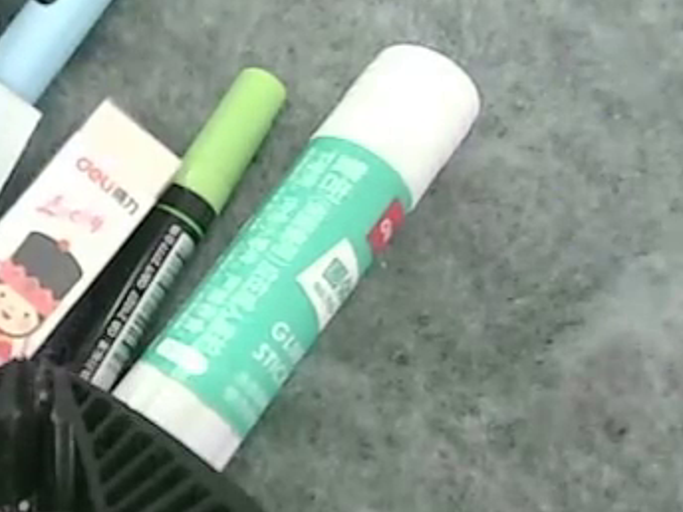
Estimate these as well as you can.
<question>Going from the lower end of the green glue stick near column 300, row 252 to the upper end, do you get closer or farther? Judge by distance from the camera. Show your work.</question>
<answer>Ends: upper column 442, row 55; lower column 168, row 436
Axis, lower to upper (right, down, forward): x=0.51, y=-0.75, z=0.42
Result: Farther.</answer>
